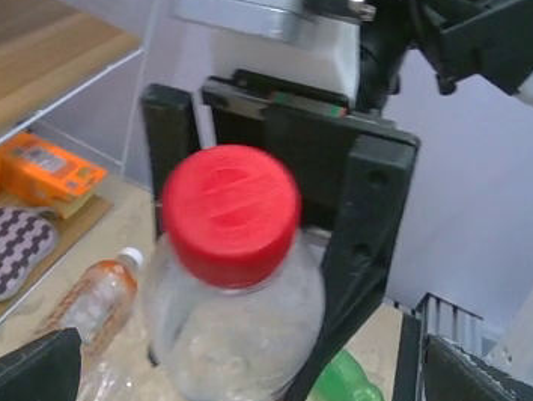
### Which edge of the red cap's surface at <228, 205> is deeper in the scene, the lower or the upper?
upper

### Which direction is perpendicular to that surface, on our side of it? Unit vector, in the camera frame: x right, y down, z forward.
(0.03, -0.57, -0.82)

